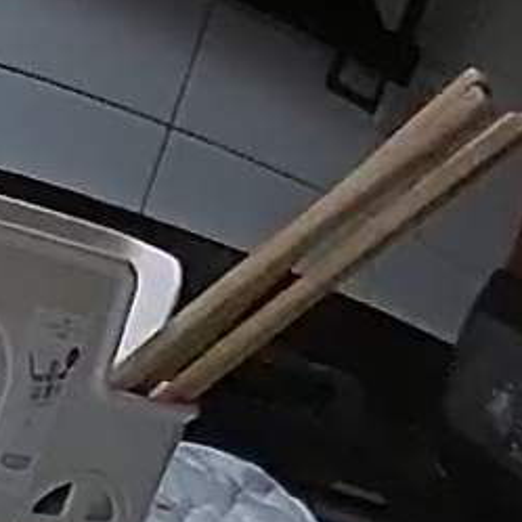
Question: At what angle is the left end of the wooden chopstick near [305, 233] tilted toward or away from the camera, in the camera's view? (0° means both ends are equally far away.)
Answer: 12° away from the camera

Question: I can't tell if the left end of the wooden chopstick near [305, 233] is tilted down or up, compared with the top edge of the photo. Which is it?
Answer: Down

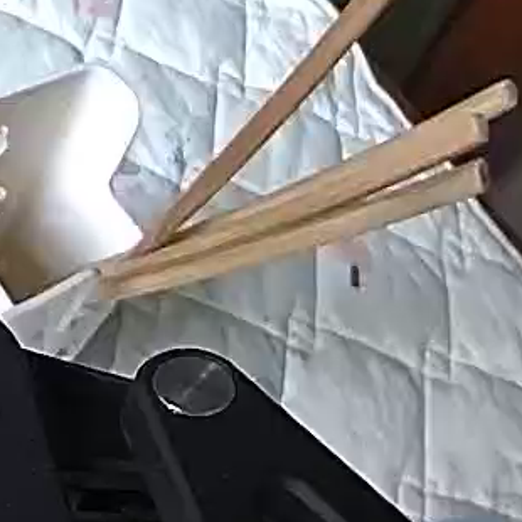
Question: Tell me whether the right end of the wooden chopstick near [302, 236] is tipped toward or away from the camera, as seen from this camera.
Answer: Toward the camera

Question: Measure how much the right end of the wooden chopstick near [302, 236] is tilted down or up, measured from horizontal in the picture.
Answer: 17° up

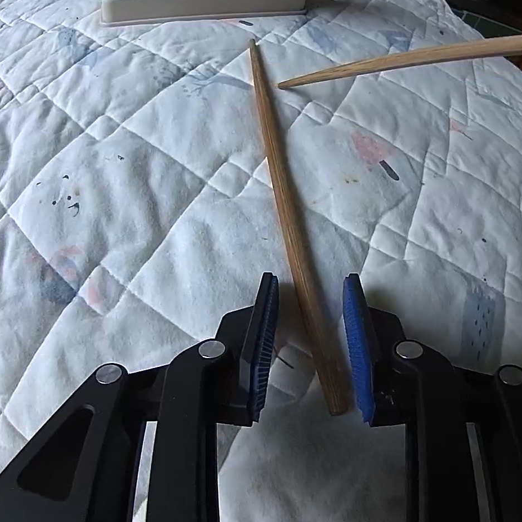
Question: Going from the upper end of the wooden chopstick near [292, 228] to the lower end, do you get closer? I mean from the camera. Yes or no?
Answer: Yes

